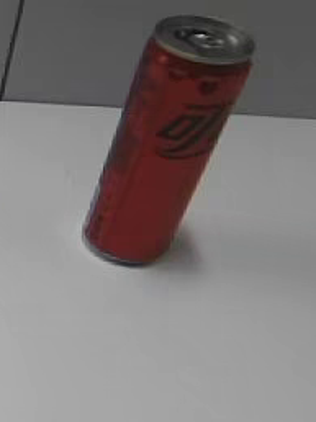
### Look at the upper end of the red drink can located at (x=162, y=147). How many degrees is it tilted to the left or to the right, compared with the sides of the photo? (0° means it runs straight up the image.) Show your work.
Ends: upper (x=208, y=18); lower (x=120, y=263)
Result: To the right by 20°.

